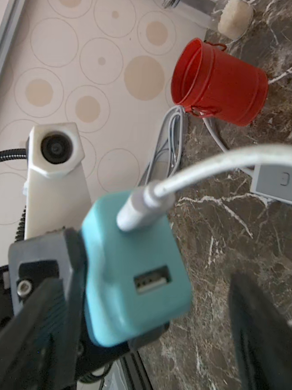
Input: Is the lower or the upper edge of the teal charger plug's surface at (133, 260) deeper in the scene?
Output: upper
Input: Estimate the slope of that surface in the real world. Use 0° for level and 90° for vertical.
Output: 82°
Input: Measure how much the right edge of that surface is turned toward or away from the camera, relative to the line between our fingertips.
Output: 16° away
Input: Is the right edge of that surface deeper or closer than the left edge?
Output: deeper
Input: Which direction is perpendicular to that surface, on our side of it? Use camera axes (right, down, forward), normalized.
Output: [0.27, -0.31, -0.91]
